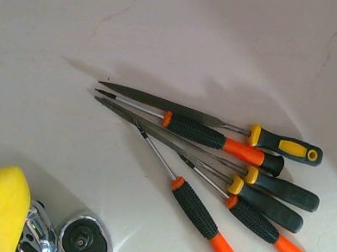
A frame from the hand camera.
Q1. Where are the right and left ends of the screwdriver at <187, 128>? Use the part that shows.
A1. <282, 168> and <96, 89>

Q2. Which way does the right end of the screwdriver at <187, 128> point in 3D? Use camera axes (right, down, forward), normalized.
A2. x=0.91, y=0.38, z=0.14

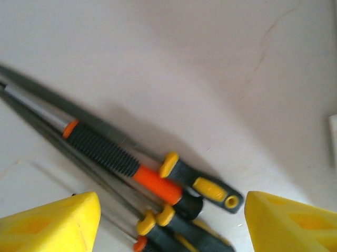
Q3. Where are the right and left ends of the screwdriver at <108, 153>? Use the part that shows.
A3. <200, 212> and <0, 82>

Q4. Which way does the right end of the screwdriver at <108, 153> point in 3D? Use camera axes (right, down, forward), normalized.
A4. x=0.81, y=0.57, z=0.12

